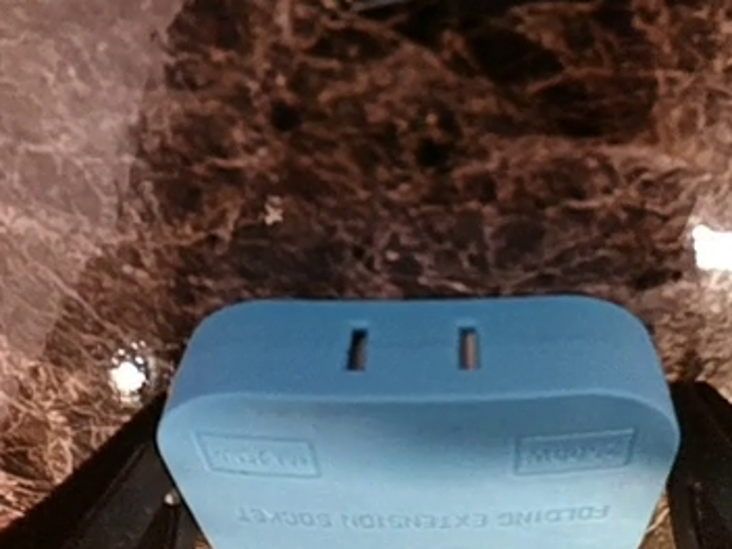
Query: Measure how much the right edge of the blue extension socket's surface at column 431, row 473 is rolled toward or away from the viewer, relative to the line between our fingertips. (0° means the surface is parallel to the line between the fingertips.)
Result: 1 degree toward
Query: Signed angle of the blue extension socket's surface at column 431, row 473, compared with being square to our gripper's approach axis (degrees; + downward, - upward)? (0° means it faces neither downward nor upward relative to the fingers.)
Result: -5
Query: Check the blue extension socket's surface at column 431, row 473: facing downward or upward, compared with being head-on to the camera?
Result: down
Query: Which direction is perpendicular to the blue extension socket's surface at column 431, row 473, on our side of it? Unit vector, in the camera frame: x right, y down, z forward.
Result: (-0.08, 0.60, -0.80)
